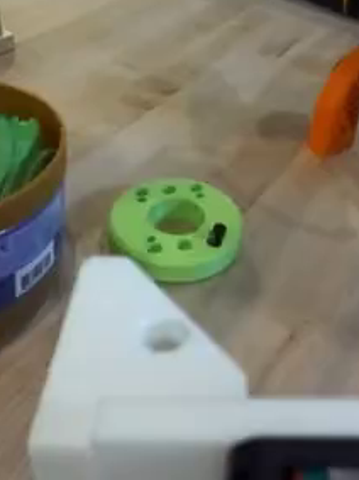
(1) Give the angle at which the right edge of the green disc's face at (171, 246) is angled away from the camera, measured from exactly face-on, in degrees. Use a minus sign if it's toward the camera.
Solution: 3
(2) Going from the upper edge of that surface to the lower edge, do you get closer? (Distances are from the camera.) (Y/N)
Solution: Y
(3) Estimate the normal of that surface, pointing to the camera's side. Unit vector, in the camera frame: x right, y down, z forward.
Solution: [0.05, -0.74, -0.67]
